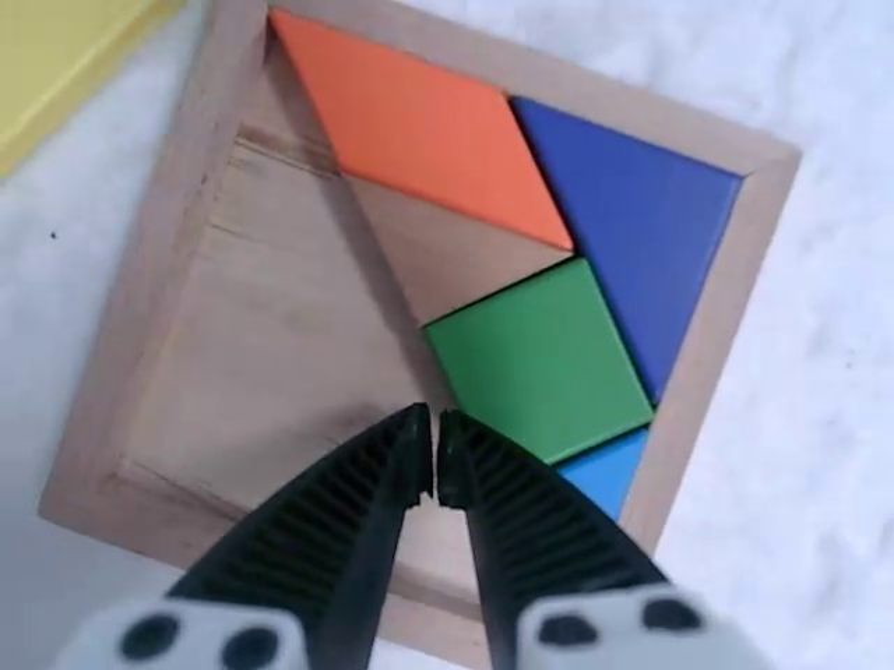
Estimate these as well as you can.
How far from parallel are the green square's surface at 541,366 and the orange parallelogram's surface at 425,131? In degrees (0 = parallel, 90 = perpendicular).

1°.

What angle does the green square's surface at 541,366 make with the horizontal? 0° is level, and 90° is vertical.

3°.

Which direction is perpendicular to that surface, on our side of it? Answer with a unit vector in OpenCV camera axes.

(-0.04, 0.06, -1.00)

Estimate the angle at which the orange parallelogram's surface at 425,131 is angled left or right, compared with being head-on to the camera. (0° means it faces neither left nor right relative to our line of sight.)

Left by 3°.

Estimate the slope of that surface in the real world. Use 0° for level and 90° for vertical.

3°.

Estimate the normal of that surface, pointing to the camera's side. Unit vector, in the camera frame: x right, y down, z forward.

(-0.02, 0.05, -1.00)

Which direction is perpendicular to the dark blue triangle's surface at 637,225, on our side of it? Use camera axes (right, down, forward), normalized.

(0.01, 0.05, -1.00)

